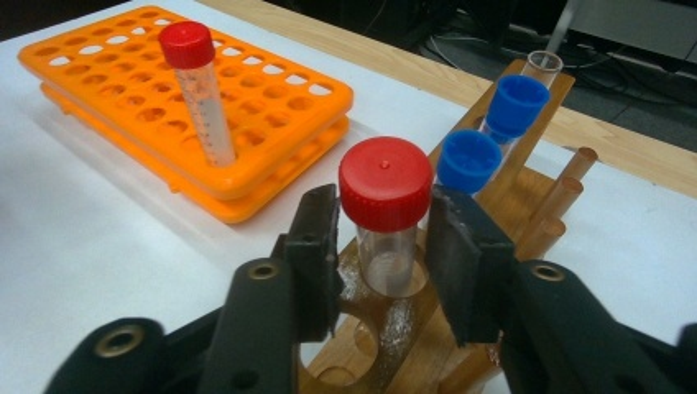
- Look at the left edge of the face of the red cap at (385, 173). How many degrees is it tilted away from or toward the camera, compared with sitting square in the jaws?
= Away by 4 degrees.
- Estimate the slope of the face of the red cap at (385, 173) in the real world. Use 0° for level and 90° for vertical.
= 7 degrees.
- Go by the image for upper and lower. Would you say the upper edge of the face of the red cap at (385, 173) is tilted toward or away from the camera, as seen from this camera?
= Away.
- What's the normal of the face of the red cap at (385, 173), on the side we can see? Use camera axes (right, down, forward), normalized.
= [-0.06, -0.60, -0.79]
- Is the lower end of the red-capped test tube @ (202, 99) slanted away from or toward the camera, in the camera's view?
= Away.
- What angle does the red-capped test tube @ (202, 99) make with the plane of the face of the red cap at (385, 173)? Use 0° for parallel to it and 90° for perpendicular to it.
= 82 degrees.
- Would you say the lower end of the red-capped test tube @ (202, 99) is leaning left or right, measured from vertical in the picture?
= Right.
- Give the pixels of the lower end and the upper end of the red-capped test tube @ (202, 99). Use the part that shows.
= (222, 166) and (180, 22)
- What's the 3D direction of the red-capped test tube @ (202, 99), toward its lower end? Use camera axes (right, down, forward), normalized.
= [-0.07, 0.61, 0.79]
